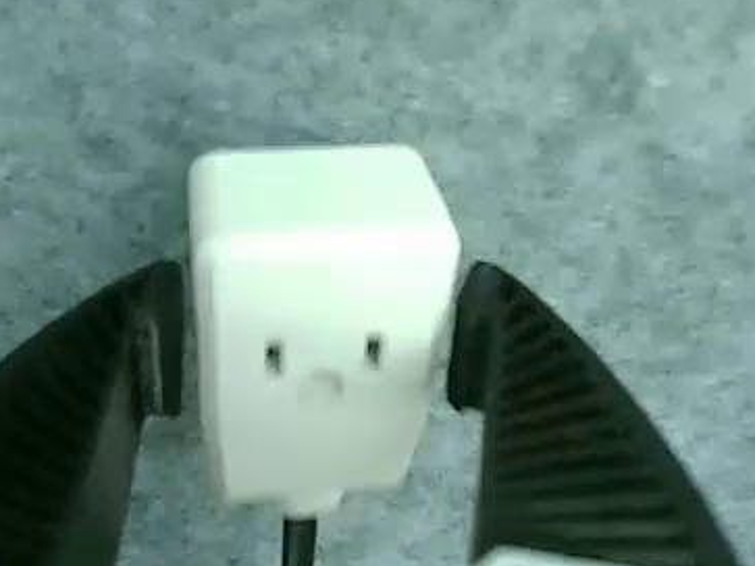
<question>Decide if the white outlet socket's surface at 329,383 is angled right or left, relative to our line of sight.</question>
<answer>Right</answer>
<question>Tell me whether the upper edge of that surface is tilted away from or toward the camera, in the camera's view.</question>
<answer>Toward</answer>
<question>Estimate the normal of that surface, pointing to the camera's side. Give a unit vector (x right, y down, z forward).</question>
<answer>x=0.16, y=0.63, z=-0.76</answer>
